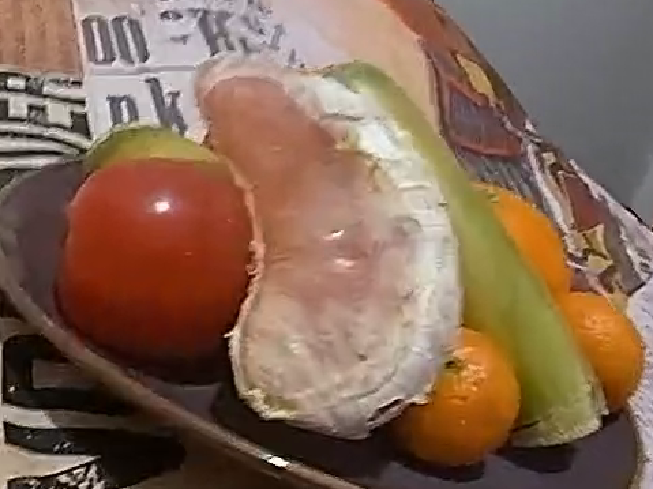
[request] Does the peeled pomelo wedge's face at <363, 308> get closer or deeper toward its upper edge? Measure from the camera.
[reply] deeper
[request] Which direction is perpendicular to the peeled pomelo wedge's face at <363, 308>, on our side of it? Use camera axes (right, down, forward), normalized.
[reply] [-0.03, -0.56, -0.83]
